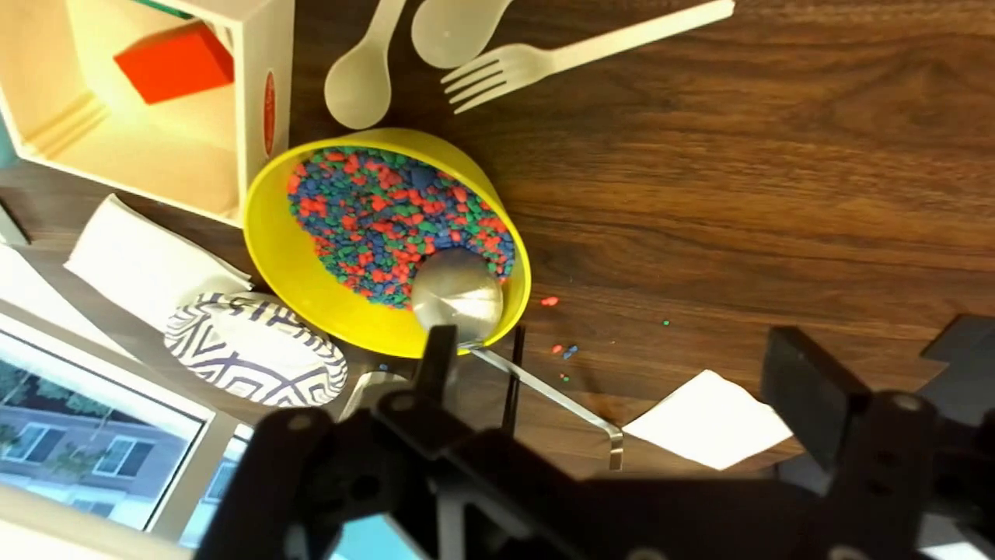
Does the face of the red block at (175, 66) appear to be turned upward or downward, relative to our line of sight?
Down
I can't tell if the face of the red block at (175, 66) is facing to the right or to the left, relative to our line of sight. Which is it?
Left
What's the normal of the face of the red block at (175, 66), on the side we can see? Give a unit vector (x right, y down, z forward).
(-0.12, 0.73, -0.68)
